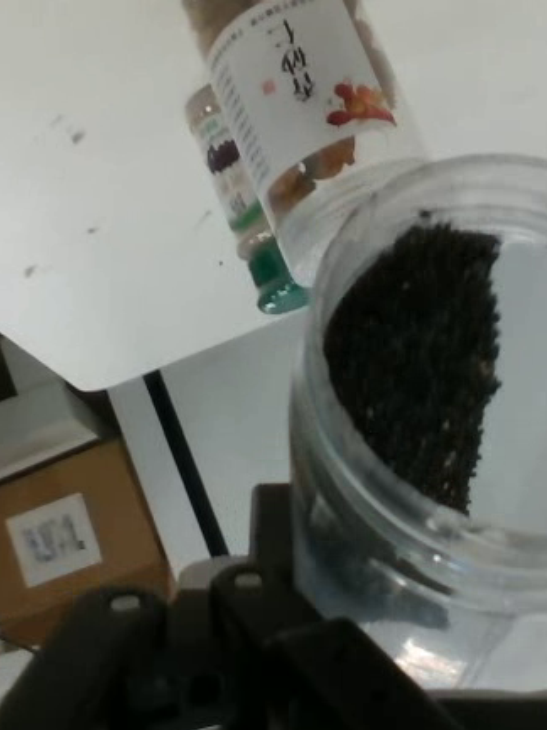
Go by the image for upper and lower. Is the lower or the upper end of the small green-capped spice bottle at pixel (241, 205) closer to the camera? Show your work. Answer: Ends: upper (194, 91); lower (285, 313)
Axis, lower to upper (right, down, forward): x=-0.37, y=-0.91, z=0.21
Result: Lower
